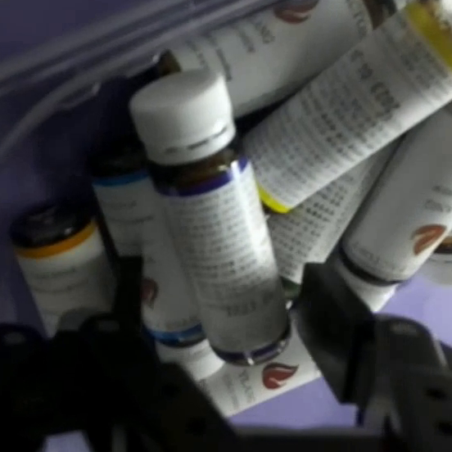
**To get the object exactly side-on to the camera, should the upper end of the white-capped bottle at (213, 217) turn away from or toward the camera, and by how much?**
Turn it 30° away from the camera.

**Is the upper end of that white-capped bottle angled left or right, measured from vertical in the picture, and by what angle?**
15° left.

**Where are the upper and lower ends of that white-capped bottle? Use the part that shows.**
(174, 73) and (252, 363)

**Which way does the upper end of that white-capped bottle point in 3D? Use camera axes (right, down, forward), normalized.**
x=-0.22, y=-0.85, z=-0.48

